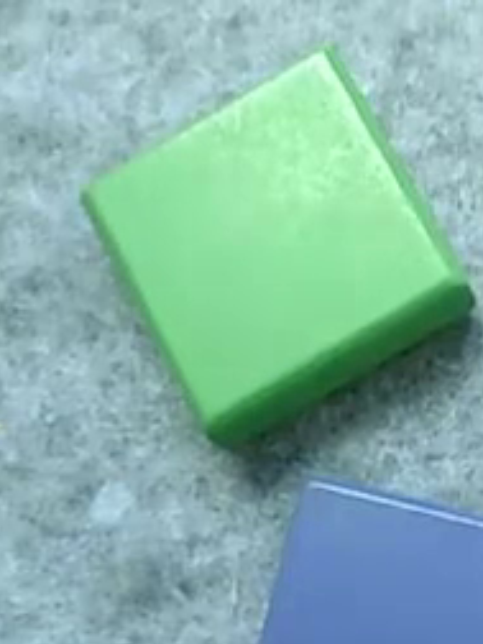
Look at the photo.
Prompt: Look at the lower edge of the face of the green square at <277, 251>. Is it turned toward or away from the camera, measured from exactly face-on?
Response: toward the camera

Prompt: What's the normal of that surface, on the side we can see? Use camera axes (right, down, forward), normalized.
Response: [-0.33, -0.34, -0.88]

